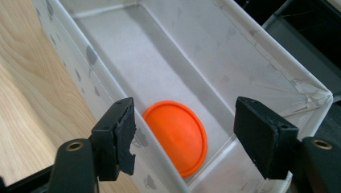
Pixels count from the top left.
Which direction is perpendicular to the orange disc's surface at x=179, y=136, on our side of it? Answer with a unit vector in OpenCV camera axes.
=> (0.28, -0.43, -0.86)
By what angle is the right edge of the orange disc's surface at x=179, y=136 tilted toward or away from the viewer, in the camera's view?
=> away by 20°
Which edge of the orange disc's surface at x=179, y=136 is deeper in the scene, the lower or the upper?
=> upper
